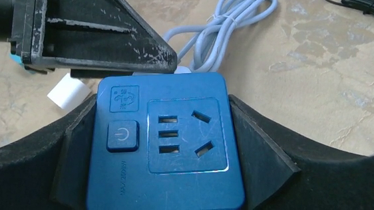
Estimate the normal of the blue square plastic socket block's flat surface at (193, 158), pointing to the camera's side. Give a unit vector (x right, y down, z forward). x=0.00, y=-0.37, z=-0.93
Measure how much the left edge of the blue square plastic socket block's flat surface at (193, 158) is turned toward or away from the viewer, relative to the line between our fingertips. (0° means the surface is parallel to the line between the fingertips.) Away from the viewer by 3°.
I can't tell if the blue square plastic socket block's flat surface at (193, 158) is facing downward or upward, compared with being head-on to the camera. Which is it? Upward.
